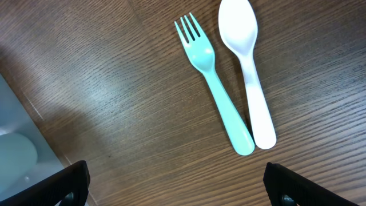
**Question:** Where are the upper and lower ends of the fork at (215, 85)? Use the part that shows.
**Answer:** (182, 16) and (248, 154)

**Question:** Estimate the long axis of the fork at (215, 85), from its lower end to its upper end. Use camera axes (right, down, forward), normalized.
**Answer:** (-0.46, -0.87, -0.20)

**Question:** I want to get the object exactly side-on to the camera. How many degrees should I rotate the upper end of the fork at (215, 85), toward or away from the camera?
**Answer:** Turn it away from the camera by 13 deg.

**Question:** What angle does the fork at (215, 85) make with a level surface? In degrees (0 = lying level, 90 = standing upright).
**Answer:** 0 deg.

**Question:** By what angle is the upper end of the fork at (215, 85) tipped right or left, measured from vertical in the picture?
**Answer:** Left by 26 deg.

